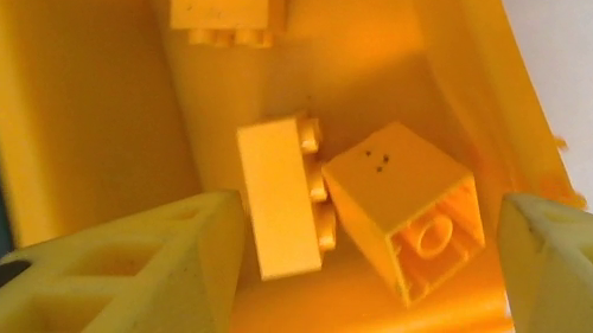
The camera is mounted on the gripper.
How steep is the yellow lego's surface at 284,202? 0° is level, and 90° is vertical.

3 deg.

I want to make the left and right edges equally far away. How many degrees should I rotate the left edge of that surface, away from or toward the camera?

Turn it toward the camera by 6 deg.

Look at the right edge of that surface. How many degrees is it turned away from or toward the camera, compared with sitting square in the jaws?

Away by 4 deg.

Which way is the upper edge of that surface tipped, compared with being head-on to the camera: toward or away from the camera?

Toward.

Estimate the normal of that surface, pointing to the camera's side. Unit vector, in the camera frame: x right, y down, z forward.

[-0.09, 0.17, -0.98]

